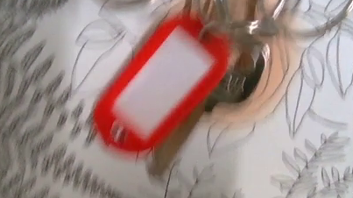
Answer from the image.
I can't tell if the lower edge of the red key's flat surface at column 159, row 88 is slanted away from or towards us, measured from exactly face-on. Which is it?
Away from us.
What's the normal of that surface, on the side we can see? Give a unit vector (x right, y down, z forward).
(-0.08, 0.31, -0.95)
